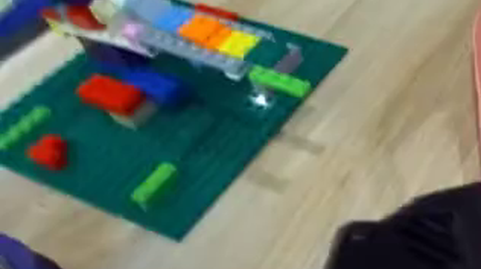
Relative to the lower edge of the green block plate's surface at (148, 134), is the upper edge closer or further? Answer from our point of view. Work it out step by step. Normal (right, down, forward): [-0.30, -0.65, -0.70]
Result: Further.
